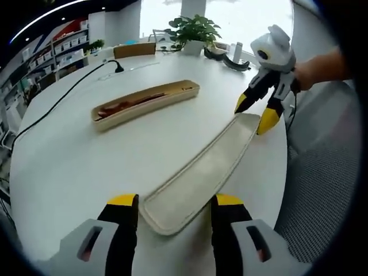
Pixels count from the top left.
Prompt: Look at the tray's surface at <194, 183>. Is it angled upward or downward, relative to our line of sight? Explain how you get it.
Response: Normal (right, down, forward): (0.00, -0.74, -0.67)
Result: upward

